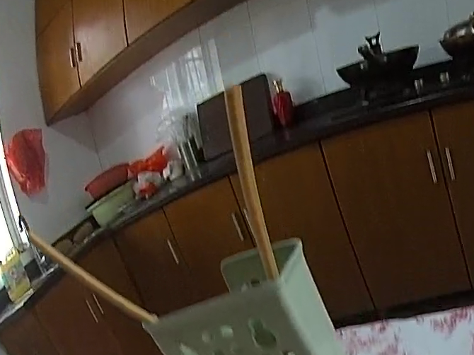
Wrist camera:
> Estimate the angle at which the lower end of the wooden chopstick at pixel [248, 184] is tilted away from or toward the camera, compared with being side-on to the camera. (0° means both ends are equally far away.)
Away by 37 degrees.
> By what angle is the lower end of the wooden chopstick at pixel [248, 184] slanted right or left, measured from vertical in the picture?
Right by 12 degrees.
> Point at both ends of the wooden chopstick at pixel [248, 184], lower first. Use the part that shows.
[273, 280] and [232, 85]
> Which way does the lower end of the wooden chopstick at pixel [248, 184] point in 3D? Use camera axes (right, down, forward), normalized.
[0.23, 0.80, 0.55]
